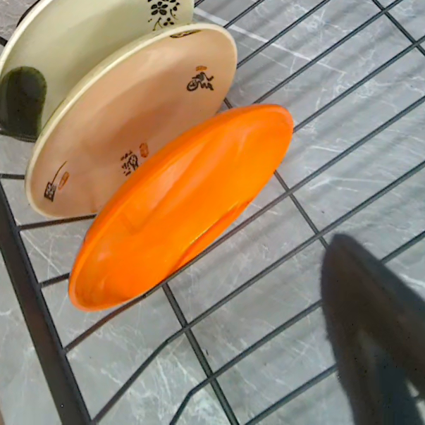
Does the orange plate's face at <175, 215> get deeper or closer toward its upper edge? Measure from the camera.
Closer.
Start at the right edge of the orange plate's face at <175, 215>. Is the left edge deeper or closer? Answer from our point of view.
Closer.
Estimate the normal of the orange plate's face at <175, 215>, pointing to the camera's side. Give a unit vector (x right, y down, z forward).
x=0.60, y=0.71, z=-0.38
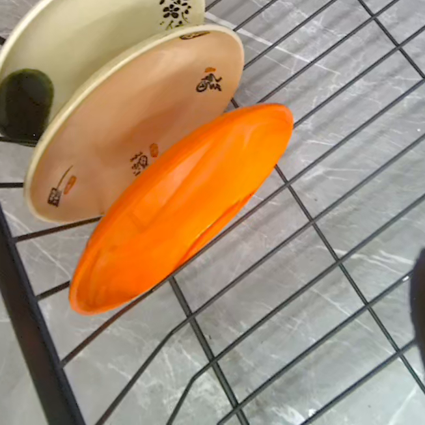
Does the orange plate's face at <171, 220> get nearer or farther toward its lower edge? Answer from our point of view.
Farther.
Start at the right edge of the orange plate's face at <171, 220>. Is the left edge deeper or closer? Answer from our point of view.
Closer.
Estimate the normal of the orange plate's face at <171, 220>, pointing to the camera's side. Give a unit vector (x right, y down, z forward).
x=0.59, y=0.69, z=-0.41
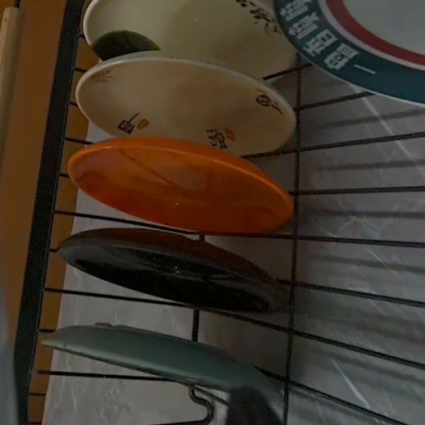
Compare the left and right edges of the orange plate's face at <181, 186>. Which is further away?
Left.
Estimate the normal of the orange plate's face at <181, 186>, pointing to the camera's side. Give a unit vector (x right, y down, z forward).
x=-0.14, y=0.90, z=-0.41
